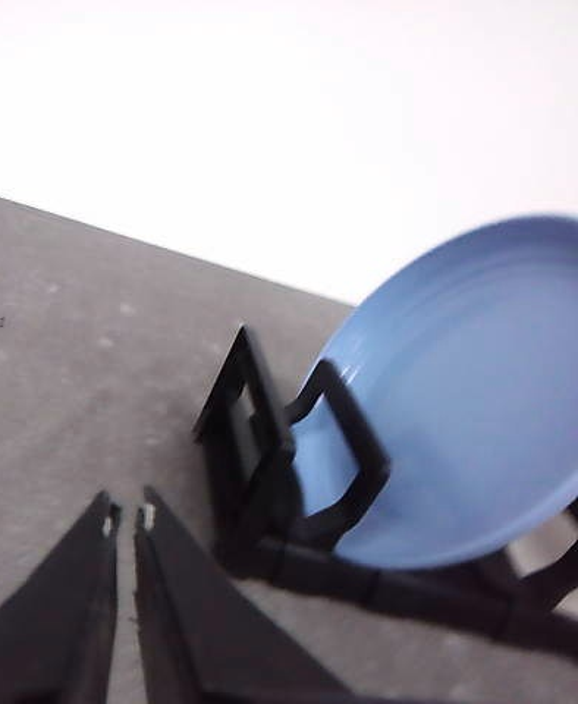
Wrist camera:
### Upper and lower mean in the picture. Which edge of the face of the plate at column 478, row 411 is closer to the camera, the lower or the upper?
lower

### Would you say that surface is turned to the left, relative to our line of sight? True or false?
true

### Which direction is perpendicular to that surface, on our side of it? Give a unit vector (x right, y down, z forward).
(-0.71, -0.53, -0.46)

